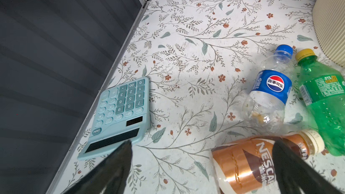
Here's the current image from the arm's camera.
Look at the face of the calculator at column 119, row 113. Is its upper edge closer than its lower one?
No.
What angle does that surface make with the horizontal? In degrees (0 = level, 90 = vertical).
8 deg.
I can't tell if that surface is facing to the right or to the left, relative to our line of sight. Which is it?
To the left.
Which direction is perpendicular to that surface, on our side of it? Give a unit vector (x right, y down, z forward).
x=-0.35, y=-0.47, z=-0.81
